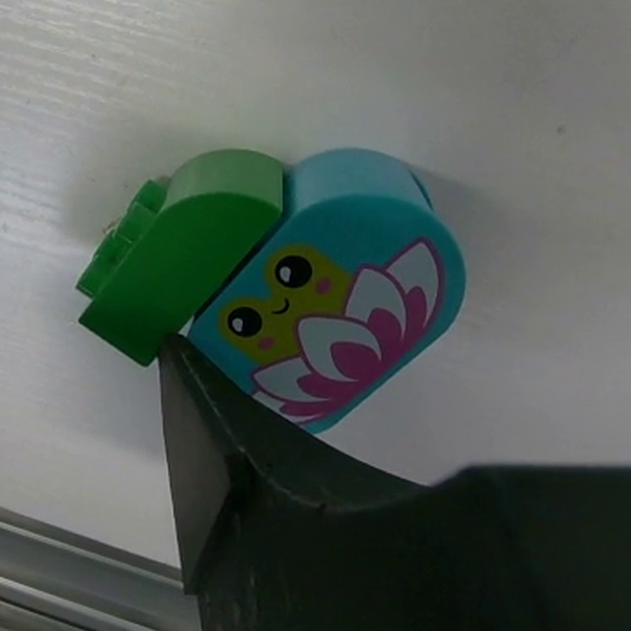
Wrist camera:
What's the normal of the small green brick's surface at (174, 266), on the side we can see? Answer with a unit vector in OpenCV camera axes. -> [-0.08, 0.44, -0.90]
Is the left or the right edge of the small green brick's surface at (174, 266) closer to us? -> The right edge
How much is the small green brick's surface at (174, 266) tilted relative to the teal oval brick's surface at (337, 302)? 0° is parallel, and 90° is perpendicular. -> 7°
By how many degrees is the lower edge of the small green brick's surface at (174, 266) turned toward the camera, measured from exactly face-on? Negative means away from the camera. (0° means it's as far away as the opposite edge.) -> -23
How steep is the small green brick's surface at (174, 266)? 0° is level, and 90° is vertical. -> 7°
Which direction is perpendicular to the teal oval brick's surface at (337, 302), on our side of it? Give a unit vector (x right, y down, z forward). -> [0.04, 0.48, -0.87]
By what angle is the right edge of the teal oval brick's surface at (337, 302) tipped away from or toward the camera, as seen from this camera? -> 4° away from the camera
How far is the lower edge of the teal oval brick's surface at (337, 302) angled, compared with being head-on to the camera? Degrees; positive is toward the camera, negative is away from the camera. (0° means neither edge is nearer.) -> -28
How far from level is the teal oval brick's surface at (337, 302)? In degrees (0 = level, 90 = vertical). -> 1°
